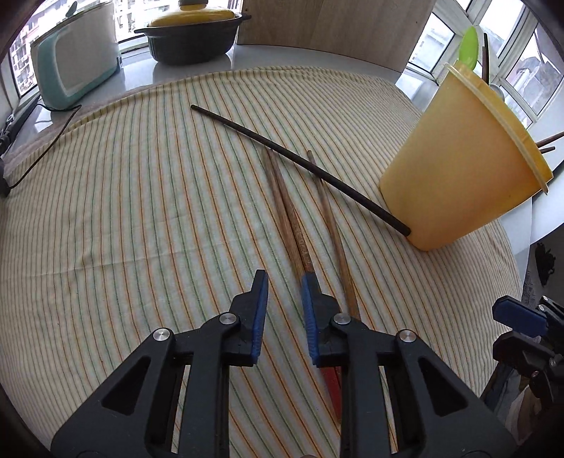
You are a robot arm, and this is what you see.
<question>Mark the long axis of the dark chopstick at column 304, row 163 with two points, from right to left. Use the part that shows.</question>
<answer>column 410, row 234 and column 190, row 106</answer>
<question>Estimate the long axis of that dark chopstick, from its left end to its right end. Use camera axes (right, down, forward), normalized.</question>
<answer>(0.83, 0.54, -0.11)</answer>
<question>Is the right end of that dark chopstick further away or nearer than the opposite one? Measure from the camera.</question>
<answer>nearer</answer>
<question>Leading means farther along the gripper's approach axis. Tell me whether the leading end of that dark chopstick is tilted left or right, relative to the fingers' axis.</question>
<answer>left</answer>
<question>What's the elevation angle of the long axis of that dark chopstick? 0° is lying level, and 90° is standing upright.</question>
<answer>2 deg</answer>
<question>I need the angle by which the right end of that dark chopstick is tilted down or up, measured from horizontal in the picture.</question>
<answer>down by 30 deg</answer>
